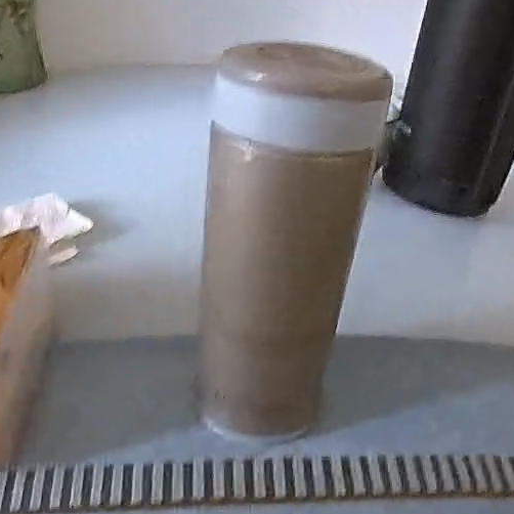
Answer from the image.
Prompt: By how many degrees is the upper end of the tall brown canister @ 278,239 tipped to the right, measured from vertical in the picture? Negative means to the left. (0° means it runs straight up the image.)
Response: 7

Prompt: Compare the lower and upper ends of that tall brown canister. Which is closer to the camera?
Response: Upper

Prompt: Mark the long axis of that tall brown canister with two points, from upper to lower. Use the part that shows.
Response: 305,44 and 254,437

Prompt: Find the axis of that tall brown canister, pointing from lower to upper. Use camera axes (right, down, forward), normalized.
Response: (0.08, -0.84, -0.54)

